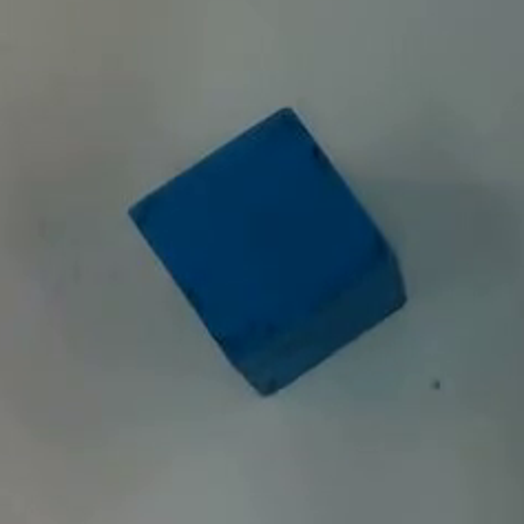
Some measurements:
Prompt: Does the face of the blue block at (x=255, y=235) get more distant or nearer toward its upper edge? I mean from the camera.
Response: more distant

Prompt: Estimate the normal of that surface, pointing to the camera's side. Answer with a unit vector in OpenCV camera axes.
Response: [-0.17, -0.28, -0.94]

